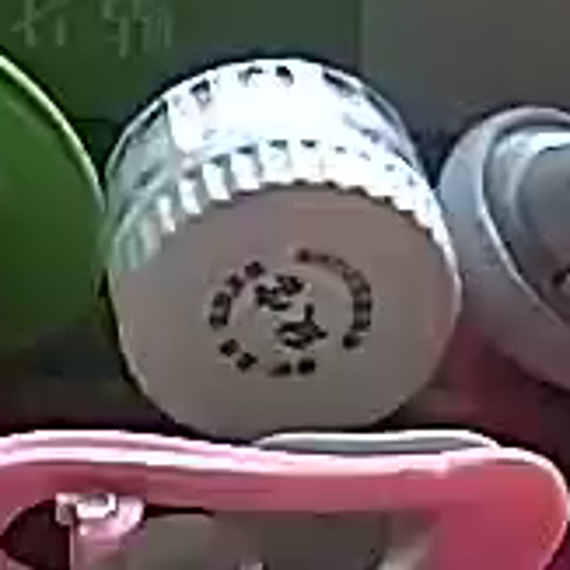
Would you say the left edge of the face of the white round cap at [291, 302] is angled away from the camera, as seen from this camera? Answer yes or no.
no

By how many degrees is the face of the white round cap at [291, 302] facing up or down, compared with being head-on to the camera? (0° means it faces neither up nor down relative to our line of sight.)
down by 35°

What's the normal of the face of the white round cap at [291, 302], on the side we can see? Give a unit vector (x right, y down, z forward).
(0.15, 0.56, -0.82)

